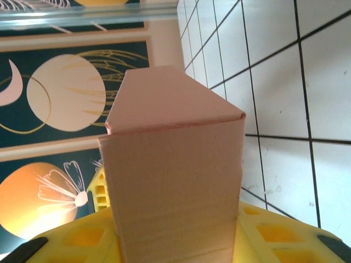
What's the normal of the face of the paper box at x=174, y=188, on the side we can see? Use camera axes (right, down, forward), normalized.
x=0.17, y=0.34, z=-0.93
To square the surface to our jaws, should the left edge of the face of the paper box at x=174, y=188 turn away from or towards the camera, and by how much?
turn it away from the camera by 10°
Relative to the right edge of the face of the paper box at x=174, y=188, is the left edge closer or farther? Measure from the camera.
closer
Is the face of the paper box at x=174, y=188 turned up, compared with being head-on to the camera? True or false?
false
